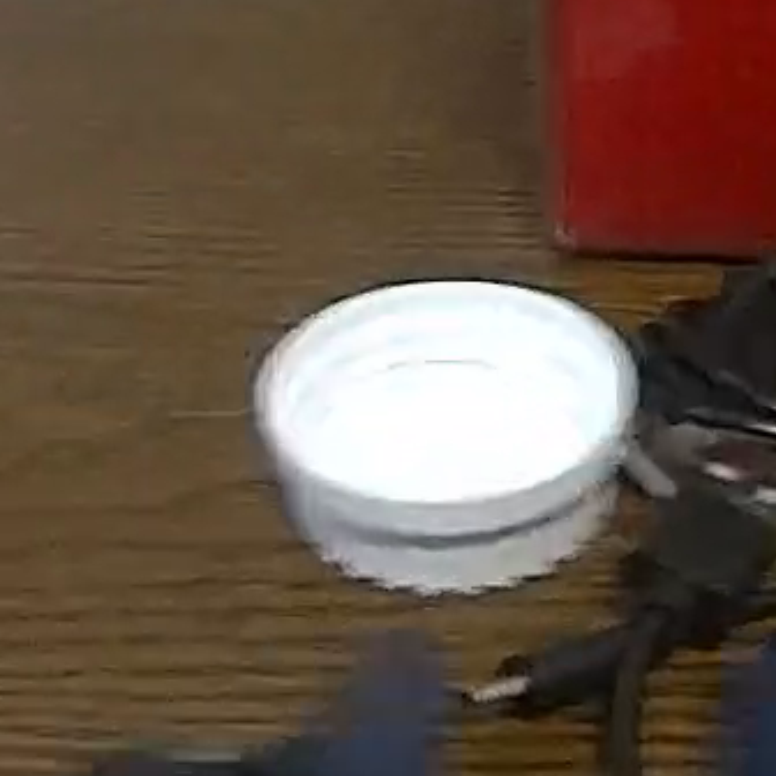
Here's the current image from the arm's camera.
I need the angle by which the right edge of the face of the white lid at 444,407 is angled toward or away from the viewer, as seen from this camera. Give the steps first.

Normal (right, down, forward): (-0.06, -0.75, -0.65)
Result: toward by 3 degrees

